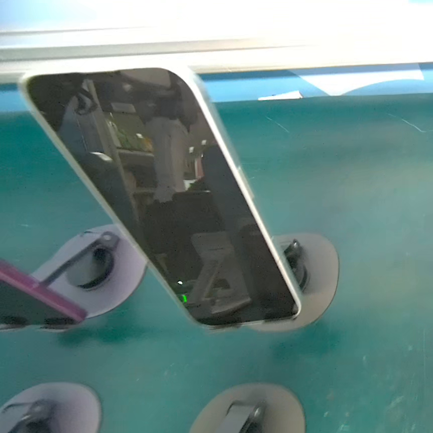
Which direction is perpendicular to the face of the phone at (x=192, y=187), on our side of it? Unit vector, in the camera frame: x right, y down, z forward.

[-0.46, 0.51, -0.72]

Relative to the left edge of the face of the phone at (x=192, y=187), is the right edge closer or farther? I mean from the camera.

closer

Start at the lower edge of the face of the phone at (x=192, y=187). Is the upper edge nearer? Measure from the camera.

yes

